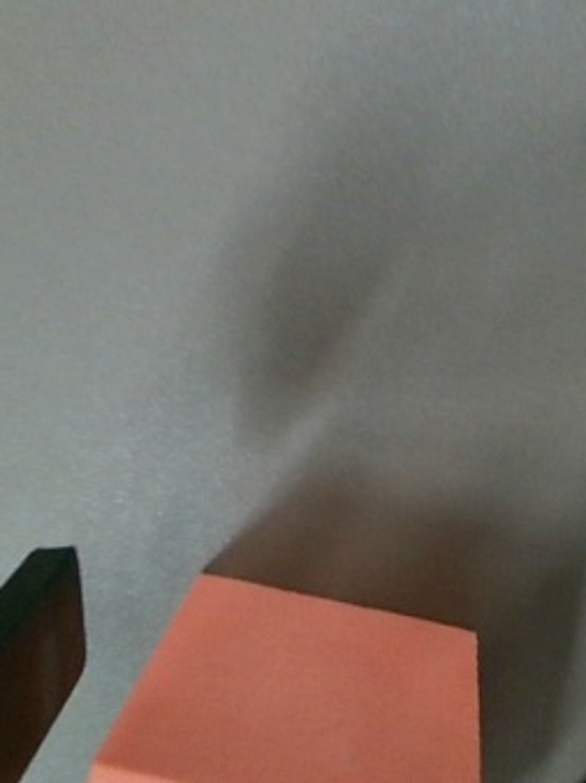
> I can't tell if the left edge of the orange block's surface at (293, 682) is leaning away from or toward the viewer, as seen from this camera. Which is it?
toward
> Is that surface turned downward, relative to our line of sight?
no
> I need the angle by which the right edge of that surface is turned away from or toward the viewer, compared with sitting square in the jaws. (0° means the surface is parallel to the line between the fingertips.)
11° away
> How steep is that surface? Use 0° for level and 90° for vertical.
85°
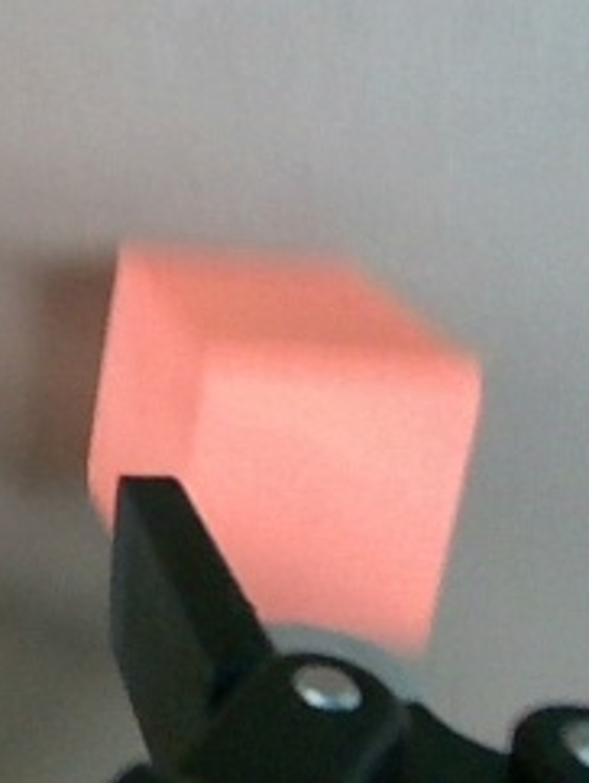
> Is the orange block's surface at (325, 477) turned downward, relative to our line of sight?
yes
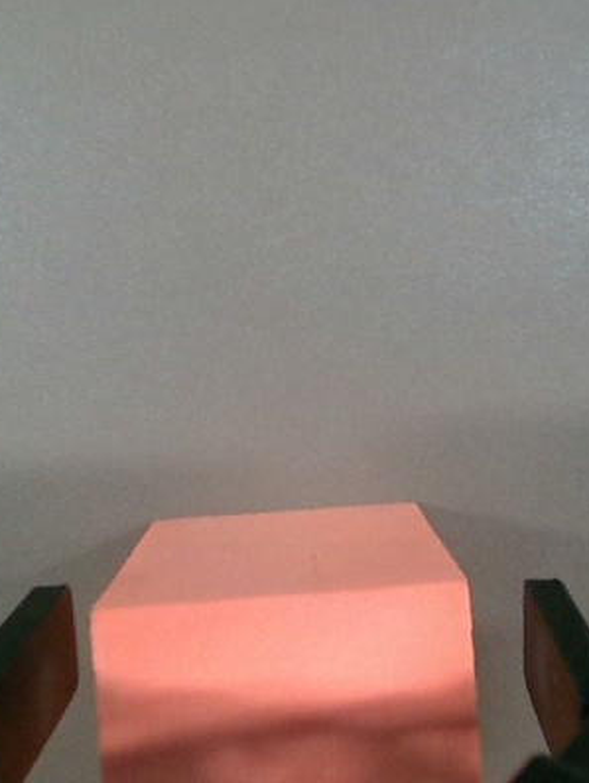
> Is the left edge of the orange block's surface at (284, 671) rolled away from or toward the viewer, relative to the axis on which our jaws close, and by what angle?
3° toward
